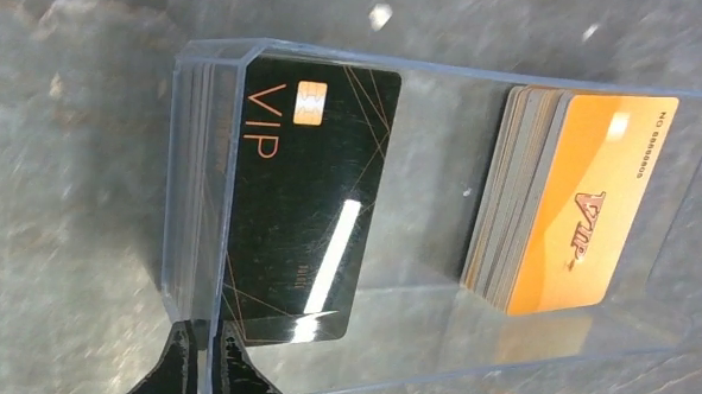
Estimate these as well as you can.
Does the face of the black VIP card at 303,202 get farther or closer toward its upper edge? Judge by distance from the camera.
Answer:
closer
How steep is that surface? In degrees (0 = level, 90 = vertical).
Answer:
2 degrees
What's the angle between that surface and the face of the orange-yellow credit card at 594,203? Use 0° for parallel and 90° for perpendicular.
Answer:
6 degrees
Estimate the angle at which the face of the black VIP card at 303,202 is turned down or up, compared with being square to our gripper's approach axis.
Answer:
28 degrees up
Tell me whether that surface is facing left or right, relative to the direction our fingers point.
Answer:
right
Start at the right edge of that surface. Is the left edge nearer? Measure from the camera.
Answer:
yes
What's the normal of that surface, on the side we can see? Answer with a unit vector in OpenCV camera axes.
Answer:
(0.53, 0.25, -0.81)
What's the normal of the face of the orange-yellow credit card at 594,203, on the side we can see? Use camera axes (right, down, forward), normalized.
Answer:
(0.43, 0.26, -0.86)
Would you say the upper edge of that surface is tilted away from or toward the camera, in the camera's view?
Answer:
toward
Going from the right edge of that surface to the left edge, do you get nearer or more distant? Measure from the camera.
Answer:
nearer
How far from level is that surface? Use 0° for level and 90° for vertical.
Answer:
6 degrees
